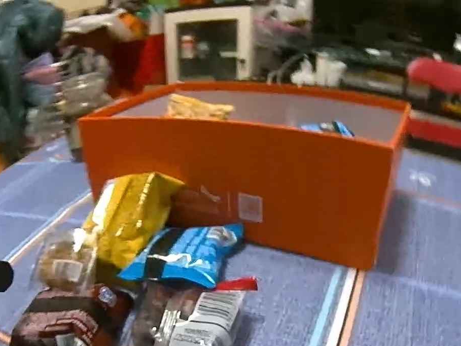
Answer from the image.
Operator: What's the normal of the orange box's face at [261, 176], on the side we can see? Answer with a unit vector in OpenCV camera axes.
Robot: x=-0.46, y=0.37, z=-0.81
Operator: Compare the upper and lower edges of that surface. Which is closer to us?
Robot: Upper
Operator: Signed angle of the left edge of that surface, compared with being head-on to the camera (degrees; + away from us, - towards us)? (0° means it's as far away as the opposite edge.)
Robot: 25
